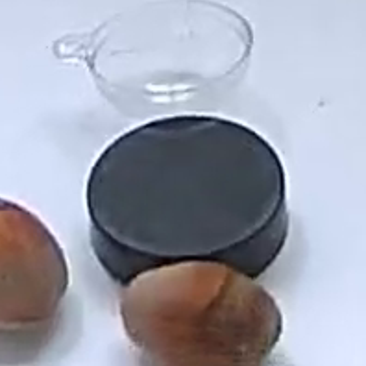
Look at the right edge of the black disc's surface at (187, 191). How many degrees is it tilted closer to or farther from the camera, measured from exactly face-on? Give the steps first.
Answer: Normal (right, down, forward): [-0.05, -0.68, -0.73]
Result: 4 degrees closer to the camera
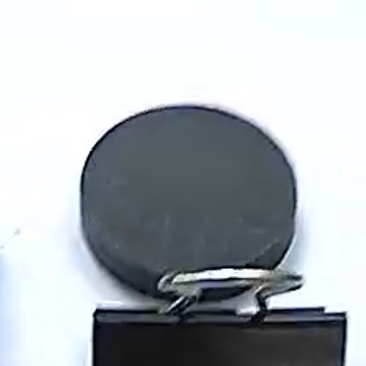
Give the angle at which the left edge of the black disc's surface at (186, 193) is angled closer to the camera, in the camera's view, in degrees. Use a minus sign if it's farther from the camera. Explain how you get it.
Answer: Normal (right, down, forward): [-0.01, -0.55, -0.83]
Result: 0
